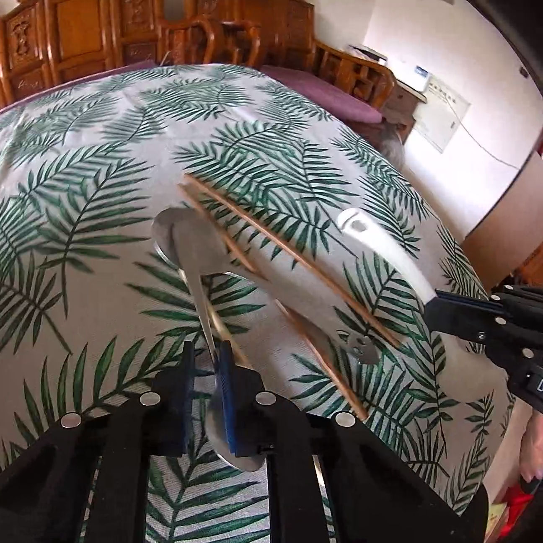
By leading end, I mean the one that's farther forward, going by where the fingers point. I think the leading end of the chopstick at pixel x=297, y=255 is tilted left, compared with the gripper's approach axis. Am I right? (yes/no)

yes

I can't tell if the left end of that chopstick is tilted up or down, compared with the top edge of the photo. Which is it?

up

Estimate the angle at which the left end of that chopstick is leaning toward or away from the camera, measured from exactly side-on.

7 degrees away

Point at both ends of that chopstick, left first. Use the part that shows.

x=185, y=175 and x=397, y=346

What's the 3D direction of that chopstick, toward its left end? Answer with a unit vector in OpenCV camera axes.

x=-0.77, y=-0.63, z=0.13

